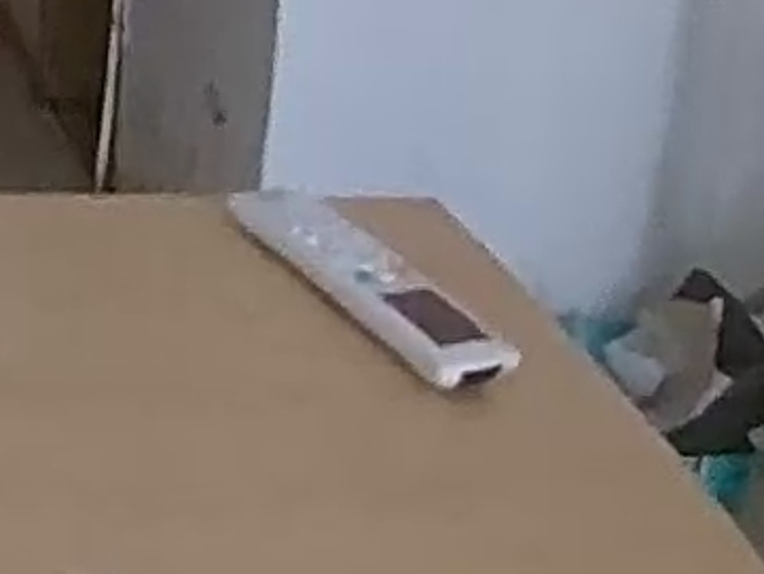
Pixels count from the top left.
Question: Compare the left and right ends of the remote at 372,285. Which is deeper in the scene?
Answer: Left

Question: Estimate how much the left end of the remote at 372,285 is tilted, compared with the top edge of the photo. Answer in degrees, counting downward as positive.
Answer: -39

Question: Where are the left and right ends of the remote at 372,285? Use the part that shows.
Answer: 239,183 and 499,390

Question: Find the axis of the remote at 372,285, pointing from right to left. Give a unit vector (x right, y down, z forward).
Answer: x=-0.58, y=-0.42, z=0.70

